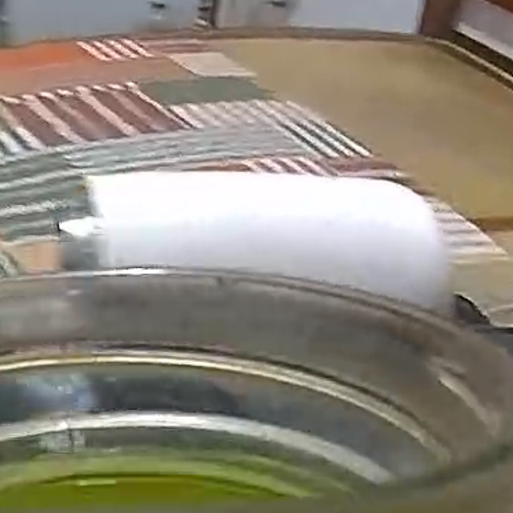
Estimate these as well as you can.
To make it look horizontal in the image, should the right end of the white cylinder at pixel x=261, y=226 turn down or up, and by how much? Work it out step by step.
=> Ends: right x=457, y=250; left x=64, y=220
Result: turn it up by 4 degrees
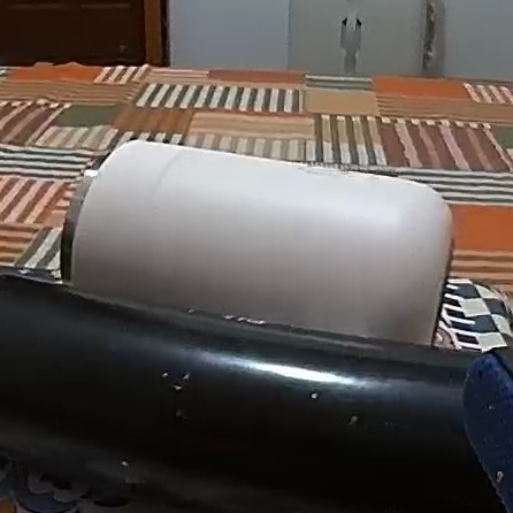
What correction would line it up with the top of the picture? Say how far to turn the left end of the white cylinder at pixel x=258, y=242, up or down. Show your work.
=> Ends: left x=67, y=211; right x=447, y=270
Result: turn it down by 9 degrees
